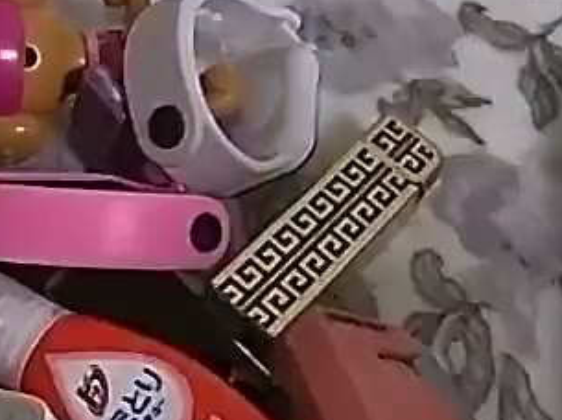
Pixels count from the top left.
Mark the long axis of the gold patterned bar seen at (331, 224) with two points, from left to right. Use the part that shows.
(236, 316) and (425, 131)

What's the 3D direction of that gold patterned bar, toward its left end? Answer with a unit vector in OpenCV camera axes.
[-0.59, 0.53, -0.61]

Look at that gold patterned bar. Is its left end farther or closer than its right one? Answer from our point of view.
Closer.

